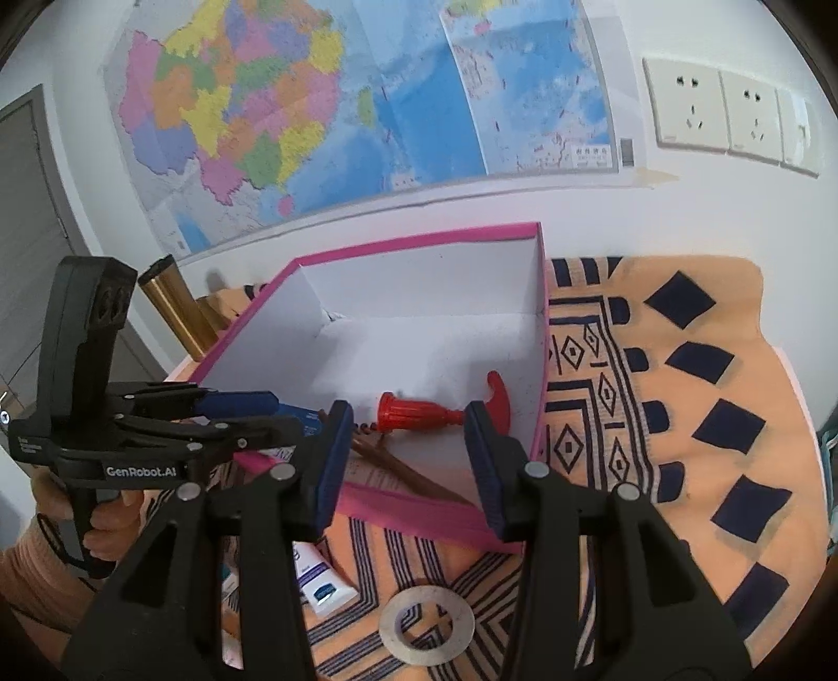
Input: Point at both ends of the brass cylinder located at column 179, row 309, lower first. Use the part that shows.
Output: column 209, row 352 and column 152, row 265
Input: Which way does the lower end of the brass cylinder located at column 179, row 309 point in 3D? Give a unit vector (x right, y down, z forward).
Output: [0.22, 0.72, 0.66]
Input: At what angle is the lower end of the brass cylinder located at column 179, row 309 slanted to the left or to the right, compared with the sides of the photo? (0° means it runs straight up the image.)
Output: 33 deg right
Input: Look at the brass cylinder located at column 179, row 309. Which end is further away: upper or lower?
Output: lower
